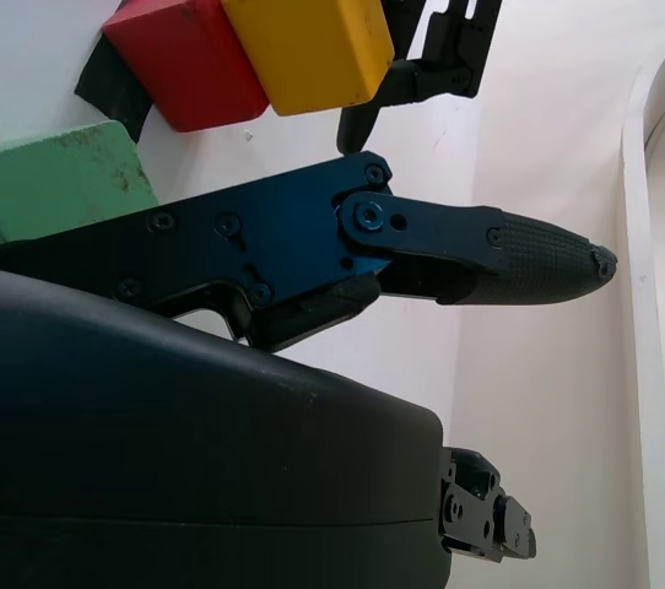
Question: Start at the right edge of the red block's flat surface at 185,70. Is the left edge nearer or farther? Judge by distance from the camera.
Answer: Farther.

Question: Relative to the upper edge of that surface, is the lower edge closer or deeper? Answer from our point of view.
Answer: Deeper.

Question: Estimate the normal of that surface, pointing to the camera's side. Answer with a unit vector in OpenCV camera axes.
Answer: x=-0.27, y=0.79, z=-0.55

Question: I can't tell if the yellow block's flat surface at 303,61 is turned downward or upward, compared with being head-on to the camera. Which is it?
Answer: Down.

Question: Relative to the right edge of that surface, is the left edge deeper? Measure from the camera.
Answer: Yes.

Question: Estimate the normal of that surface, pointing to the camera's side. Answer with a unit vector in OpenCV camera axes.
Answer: x=-0.26, y=0.72, z=-0.64

